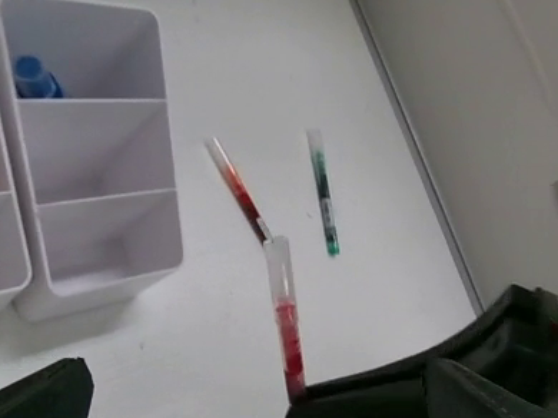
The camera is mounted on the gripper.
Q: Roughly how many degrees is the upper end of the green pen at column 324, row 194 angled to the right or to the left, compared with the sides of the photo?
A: 10° to the left
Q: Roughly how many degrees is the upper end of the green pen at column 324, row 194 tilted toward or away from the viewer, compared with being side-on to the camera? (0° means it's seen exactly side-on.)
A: 25° away from the viewer
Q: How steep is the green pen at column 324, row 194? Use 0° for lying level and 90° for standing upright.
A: 1°
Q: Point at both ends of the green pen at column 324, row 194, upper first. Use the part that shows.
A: column 313, row 130 and column 334, row 256
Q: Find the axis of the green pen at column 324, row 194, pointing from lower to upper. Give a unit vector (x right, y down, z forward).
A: (-0.13, -0.90, 0.41)
